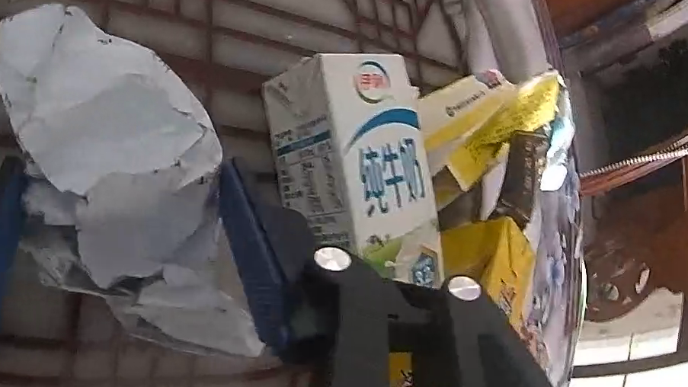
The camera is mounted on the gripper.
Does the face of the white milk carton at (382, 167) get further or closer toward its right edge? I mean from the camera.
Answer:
Further.
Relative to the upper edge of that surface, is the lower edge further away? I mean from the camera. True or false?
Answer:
False.
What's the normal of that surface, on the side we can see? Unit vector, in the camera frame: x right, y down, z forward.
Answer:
x=0.70, y=-0.13, z=-0.70
